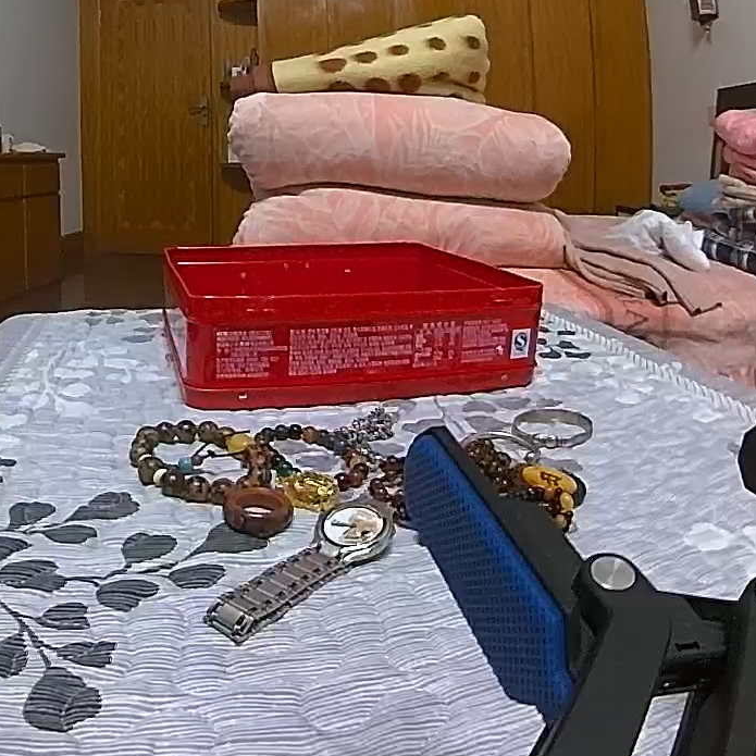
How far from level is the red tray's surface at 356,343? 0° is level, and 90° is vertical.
90°
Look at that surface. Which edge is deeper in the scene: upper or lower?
lower
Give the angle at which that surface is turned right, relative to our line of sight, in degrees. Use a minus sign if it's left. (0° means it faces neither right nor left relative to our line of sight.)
20
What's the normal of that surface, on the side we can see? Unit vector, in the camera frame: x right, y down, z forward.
(0.36, 0.30, -0.88)
